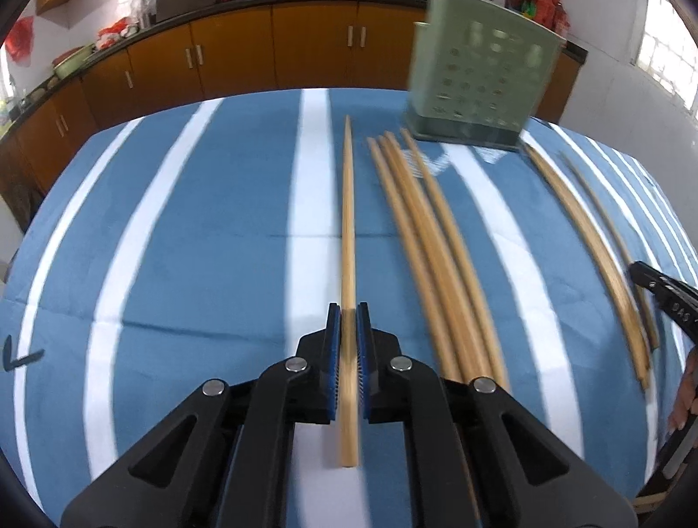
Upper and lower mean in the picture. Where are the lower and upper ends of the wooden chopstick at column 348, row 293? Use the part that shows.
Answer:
column 349, row 467 and column 347, row 116
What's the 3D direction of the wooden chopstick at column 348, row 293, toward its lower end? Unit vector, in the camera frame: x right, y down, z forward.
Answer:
x=0.00, y=0.85, z=-0.53
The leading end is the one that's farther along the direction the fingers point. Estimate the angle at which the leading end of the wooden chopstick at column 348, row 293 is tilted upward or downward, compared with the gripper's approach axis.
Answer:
upward by 39°
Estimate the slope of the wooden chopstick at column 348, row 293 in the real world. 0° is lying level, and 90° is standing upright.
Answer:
0°
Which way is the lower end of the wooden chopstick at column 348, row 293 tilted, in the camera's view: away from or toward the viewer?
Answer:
toward the viewer
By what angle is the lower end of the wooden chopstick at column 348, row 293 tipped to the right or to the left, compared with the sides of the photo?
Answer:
0°
